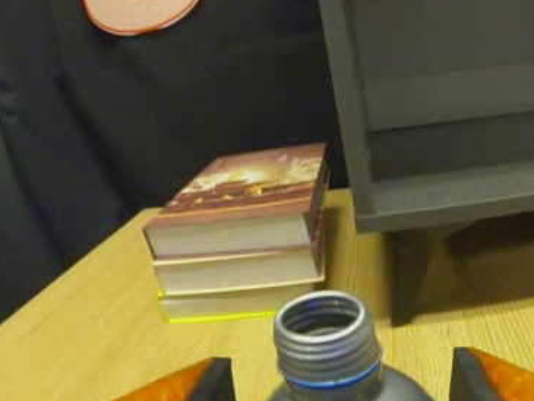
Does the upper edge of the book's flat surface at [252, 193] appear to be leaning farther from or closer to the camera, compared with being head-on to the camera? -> farther
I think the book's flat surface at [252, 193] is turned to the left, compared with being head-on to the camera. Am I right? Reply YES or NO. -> YES
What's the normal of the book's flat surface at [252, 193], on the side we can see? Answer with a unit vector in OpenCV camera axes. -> (-0.24, -0.90, -0.36)
